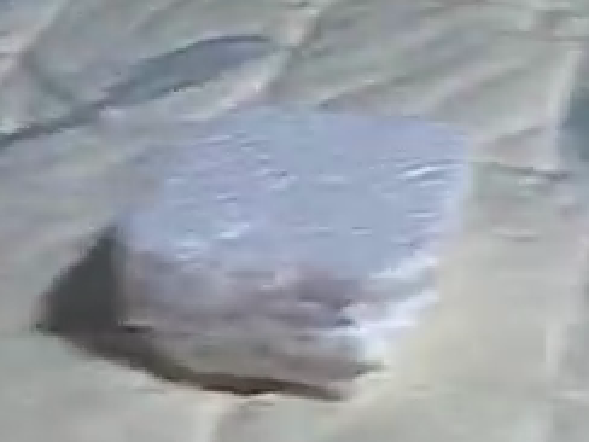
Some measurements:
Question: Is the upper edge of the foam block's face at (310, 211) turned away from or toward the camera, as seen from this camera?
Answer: Away from the camera.

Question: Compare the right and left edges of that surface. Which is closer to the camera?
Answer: The right edge.

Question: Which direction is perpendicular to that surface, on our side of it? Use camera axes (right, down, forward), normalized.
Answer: [-0.12, -0.82, -0.57]

